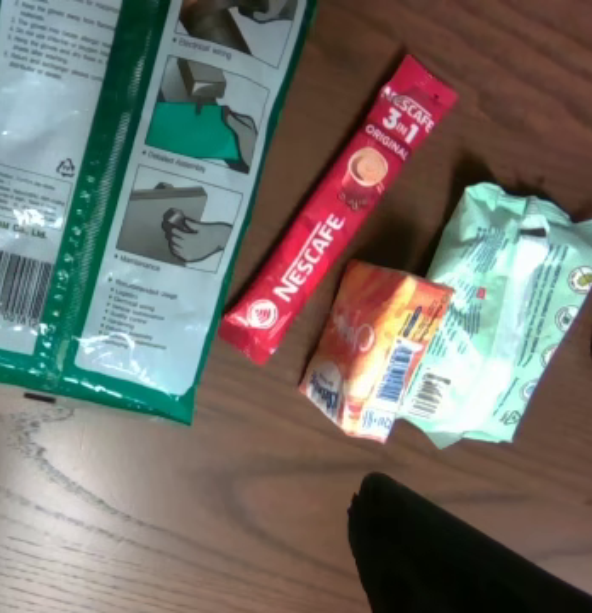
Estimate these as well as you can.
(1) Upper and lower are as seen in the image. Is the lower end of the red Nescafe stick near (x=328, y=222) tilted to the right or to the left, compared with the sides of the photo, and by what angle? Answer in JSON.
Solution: {"direction": "left", "degrees": 35}
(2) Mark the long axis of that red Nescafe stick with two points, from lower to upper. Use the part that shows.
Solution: (x=238, y=350) and (x=436, y=70)
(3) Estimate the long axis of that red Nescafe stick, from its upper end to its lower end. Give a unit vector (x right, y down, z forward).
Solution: (-0.57, 0.82, -0.01)
